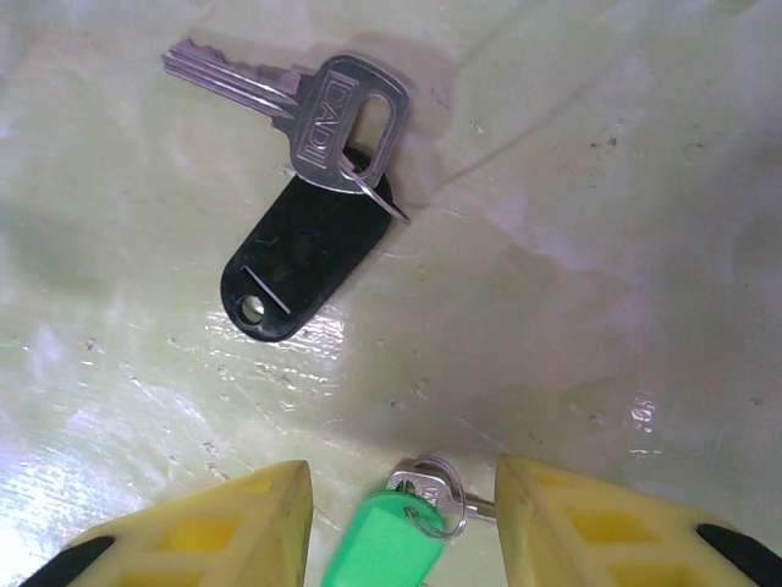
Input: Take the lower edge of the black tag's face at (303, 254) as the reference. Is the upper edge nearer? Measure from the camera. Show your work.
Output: Normal (right, down, forward): (-0.28, 0.24, -0.93)
Result: Yes
